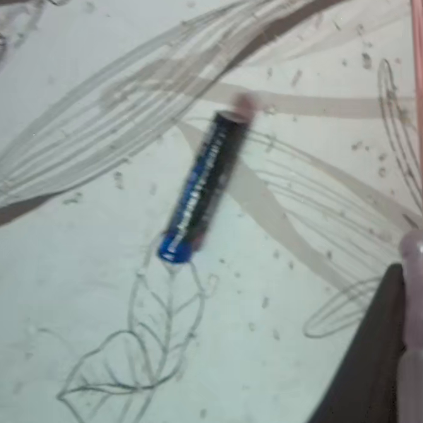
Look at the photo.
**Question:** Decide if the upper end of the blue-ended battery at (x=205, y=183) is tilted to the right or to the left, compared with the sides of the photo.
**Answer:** right

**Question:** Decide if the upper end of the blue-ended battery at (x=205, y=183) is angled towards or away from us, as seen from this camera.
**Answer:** towards

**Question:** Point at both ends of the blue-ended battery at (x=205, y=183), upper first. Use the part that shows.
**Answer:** (x=234, y=113) and (x=172, y=262)

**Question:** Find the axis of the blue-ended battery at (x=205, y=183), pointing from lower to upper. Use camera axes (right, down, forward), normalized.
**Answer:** [0.30, -0.88, -0.37]

